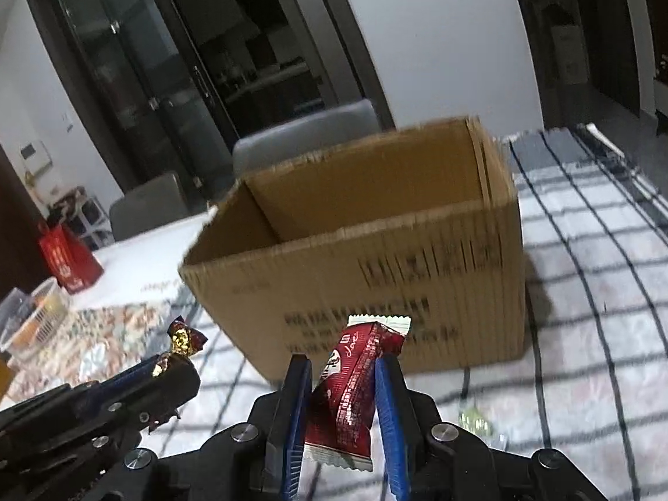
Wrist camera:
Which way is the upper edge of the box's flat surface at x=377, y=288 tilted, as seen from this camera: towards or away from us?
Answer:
towards
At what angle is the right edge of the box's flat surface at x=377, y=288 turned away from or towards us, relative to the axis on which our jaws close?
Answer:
8° towards
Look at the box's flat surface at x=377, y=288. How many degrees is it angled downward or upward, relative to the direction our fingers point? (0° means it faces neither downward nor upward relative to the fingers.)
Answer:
28° down
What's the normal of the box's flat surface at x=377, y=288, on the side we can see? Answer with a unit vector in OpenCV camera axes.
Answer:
x=-0.17, y=0.63, z=-0.76
